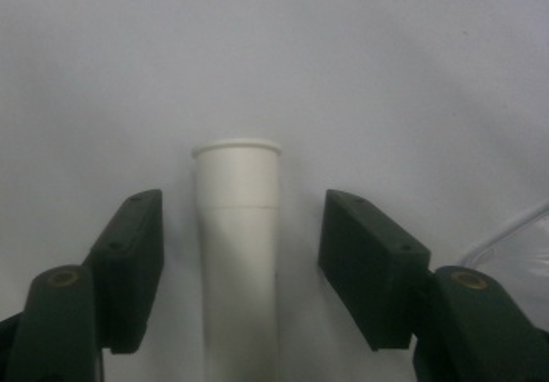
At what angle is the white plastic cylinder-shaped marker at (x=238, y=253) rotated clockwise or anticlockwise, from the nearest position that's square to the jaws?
2° anticlockwise
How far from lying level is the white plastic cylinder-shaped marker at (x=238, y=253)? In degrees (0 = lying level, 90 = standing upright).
7°
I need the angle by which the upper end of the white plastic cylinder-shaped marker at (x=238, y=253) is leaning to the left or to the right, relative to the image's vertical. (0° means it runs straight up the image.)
2° left
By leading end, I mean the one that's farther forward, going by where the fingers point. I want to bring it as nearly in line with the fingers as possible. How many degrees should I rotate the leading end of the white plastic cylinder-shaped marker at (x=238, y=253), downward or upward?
Turn it 70° down
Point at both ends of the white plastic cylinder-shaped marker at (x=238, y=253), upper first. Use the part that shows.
(x=234, y=139) and (x=242, y=381)
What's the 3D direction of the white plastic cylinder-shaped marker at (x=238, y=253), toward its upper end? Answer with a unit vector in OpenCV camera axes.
[-0.04, -1.00, 0.04]
